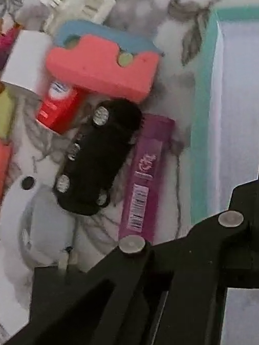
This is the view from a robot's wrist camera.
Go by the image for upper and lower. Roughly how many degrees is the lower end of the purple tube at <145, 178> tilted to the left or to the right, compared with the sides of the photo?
to the left by 11 deg

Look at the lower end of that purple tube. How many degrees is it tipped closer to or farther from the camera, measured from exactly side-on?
farther from the camera by 1 deg

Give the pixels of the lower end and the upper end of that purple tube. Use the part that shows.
<135, 242> and <159, 115>

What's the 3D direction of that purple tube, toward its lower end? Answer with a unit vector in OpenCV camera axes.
(-0.23, 0.97, 0.01)

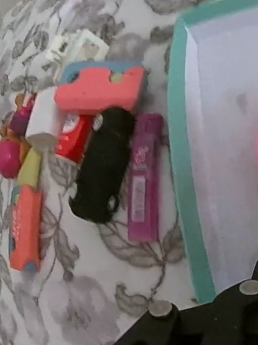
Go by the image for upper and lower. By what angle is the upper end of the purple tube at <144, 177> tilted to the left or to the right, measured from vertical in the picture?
to the right by 2 deg

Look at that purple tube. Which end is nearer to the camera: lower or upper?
the lower end

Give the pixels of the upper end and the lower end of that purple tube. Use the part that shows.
<148, 112> and <144, 242>

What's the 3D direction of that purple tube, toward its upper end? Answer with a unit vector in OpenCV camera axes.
(0.06, -0.97, 0.22)

